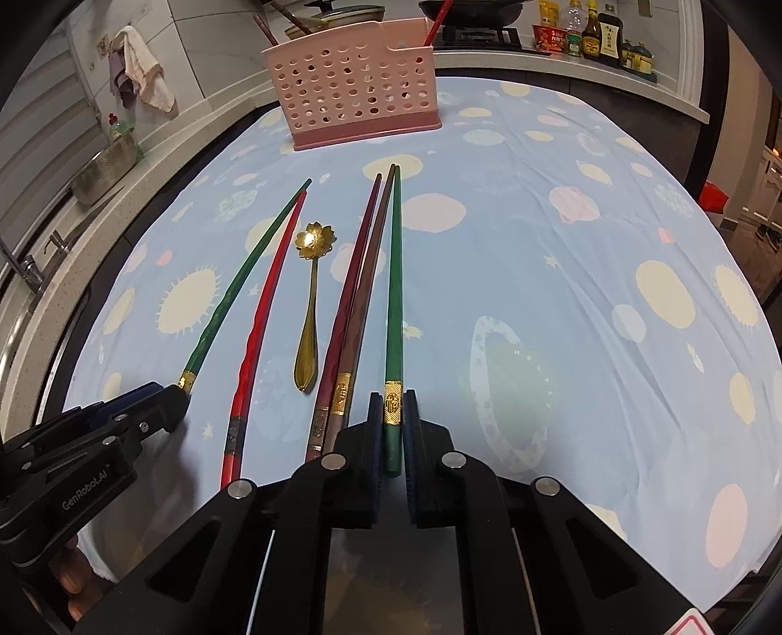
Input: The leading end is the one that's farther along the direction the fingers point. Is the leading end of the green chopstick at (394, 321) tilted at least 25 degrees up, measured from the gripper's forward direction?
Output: yes
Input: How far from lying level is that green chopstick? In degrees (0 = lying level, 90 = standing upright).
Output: 1 degree
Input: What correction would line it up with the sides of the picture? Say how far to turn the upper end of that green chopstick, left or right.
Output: turn it 1 degree left
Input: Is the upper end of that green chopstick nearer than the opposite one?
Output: no
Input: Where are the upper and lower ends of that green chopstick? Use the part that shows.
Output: (397, 165) and (391, 477)
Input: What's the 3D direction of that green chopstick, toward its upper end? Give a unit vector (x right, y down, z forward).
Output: [0.02, -0.81, 0.59]
